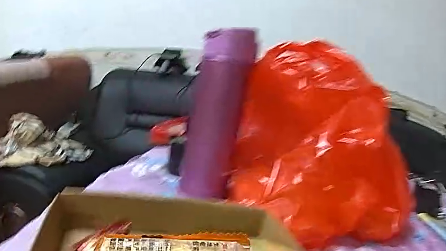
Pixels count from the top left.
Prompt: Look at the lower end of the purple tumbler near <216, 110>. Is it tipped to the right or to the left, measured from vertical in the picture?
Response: left

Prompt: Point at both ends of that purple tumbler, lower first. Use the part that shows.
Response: <198, 198> and <234, 24>

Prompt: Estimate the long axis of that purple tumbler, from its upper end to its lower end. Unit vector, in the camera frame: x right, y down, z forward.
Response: x=-0.21, y=0.98, z=0.02

